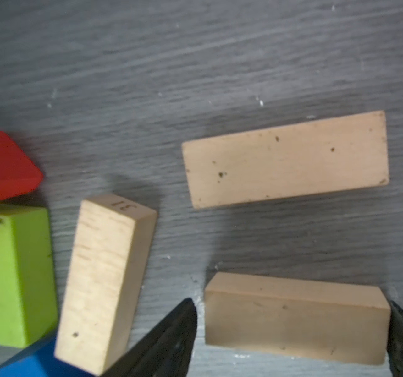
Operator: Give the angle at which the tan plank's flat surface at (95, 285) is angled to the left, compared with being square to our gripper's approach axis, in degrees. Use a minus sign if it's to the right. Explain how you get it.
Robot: Normal (right, down, forward): [-0.43, 0.16, -0.89]
Fingers: [0.34, -0.45, 0.83]
Result: 4
